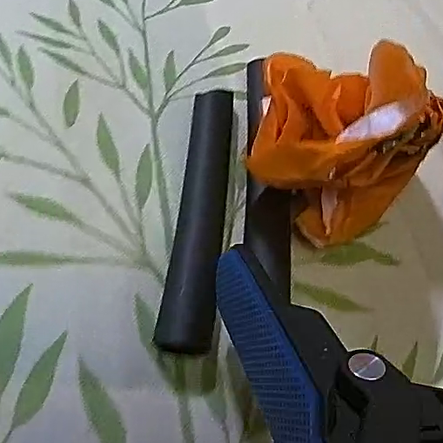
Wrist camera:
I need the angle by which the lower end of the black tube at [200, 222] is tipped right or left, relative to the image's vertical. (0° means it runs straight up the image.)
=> 8 deg left
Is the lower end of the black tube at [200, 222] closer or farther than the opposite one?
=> closer
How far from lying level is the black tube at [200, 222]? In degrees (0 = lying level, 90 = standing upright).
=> 0 deg
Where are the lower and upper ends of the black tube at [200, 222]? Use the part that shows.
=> [178, 353] and [215, 89]
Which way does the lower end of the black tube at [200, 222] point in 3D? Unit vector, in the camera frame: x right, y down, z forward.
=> [-0.09, 0.83, -0.55]
